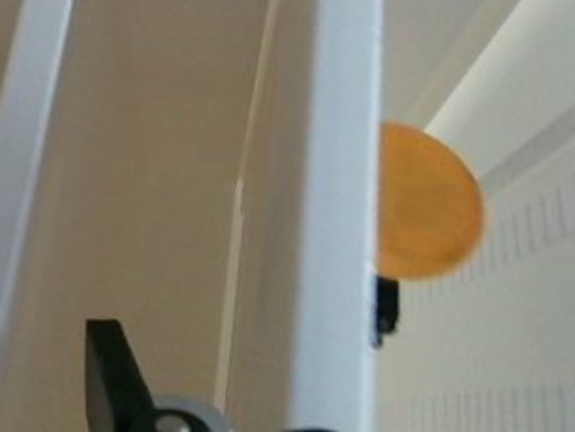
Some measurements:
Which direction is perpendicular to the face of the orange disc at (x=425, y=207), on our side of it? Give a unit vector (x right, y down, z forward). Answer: [0.21, -0.32, -0.92]
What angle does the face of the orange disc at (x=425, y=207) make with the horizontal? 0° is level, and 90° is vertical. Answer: 87°
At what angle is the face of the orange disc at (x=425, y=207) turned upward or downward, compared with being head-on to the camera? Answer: upward by 21°
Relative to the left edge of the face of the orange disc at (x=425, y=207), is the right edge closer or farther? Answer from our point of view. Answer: farther
